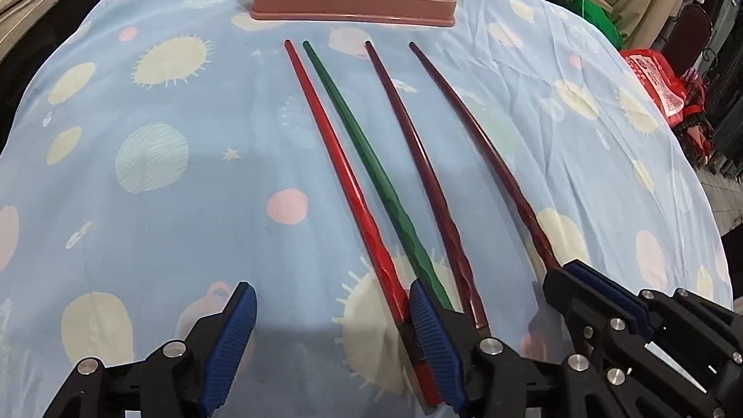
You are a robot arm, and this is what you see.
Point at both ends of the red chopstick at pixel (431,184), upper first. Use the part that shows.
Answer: (367,41) and (479,331)
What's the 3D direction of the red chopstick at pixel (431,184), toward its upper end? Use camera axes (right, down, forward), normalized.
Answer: [-0.24, -0.87, 0.43]
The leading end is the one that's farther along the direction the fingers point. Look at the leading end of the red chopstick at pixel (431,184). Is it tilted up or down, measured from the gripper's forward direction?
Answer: Up
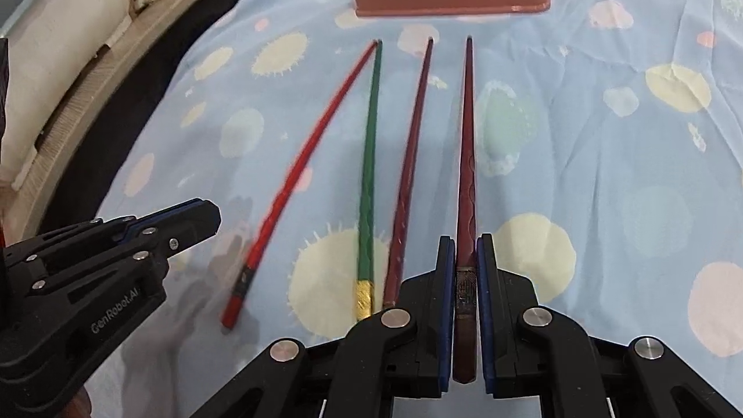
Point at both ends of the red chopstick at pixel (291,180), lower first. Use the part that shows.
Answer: (225,327) and (375,41)
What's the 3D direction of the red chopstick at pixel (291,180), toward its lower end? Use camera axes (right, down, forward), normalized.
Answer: [-0.36, 0.86, -0.35]
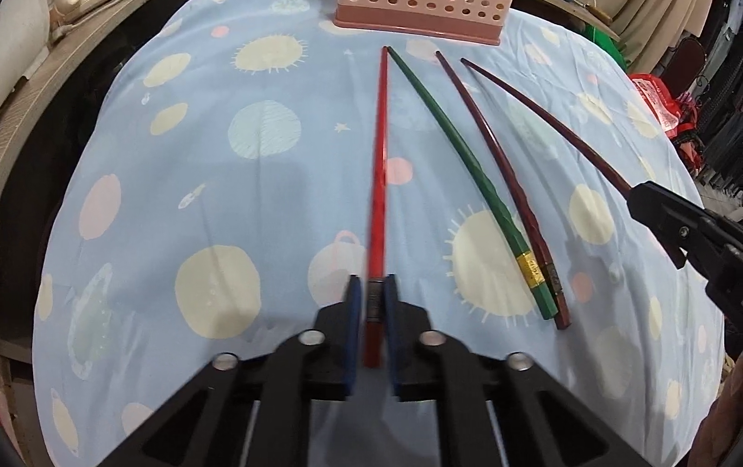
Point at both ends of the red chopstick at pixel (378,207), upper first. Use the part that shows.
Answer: (384,46) and (371,367)
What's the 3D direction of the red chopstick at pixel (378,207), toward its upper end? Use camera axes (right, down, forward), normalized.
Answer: [0.05, -0.91, 0.41]
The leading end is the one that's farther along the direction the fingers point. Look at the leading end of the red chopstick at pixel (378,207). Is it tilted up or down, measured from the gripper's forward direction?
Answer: Up
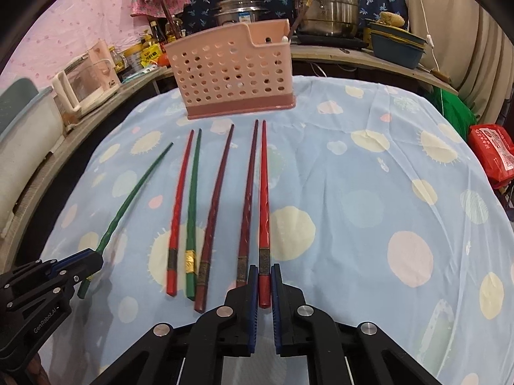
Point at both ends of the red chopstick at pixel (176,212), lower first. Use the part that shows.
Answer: (171,296) and (192,129)
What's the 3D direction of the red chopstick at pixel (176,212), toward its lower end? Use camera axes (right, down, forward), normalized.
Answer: [0.13, 0.72, -0.68]
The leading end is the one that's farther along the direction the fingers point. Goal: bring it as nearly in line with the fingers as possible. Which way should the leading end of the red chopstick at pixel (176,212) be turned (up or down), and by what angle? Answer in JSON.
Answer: {"turn": "down", "degrees": 40}
